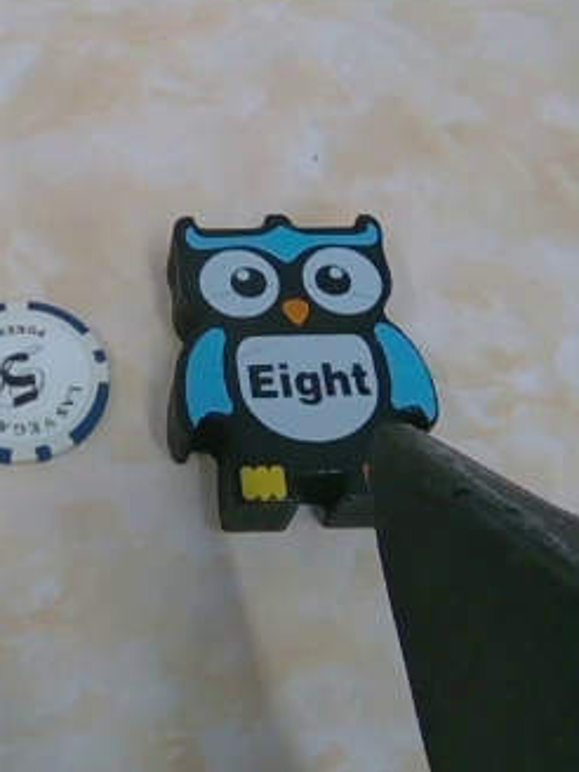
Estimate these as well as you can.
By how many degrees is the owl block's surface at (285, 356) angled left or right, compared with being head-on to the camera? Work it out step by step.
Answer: Normal (right, down, forward): [0.20, -0.46, -0.87]
Result: Right by 13°.
